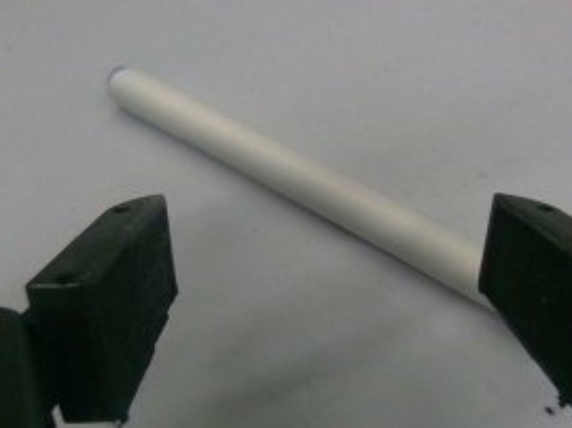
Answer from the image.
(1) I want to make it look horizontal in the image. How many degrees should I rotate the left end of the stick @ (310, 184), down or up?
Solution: Turn it 28° down.
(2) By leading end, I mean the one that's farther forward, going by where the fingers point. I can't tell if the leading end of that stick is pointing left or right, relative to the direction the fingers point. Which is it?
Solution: Left.
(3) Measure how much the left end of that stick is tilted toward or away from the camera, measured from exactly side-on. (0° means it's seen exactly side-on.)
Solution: 15° away.
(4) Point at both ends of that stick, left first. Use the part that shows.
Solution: (110, 76) and (500, 286)
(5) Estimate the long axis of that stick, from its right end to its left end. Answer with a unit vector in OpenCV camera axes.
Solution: (-0.85, -0.47, 0.23)
